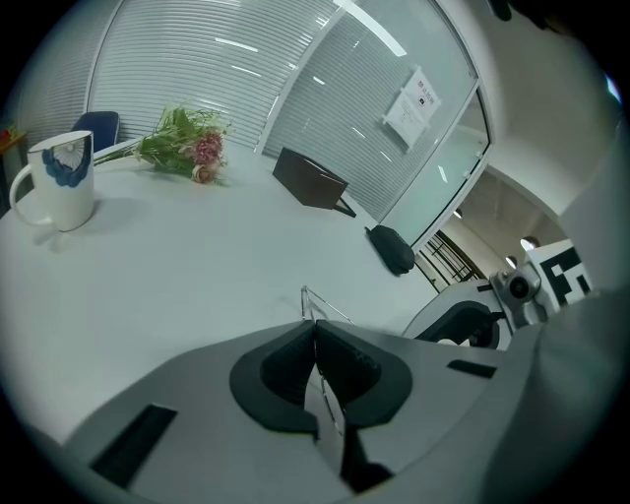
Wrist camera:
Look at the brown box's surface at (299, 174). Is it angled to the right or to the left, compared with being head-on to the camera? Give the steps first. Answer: Normal (right, down, forward): [-0.67, 0.09, -0.74]
Result: left
